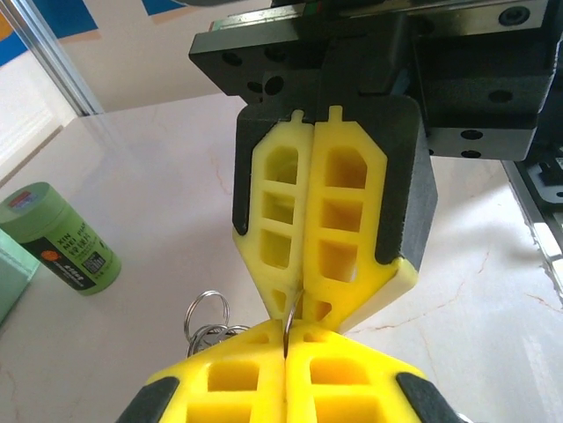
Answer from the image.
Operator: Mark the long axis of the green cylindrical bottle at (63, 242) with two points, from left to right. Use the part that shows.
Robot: (13, 193) and (108, 286)
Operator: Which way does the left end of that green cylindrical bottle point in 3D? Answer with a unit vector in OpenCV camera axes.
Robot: (-0.29, -0.72, -0.63)
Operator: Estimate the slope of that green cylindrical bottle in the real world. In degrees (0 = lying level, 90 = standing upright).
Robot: 86°
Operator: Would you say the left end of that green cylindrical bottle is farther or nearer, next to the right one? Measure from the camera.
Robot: Nearer
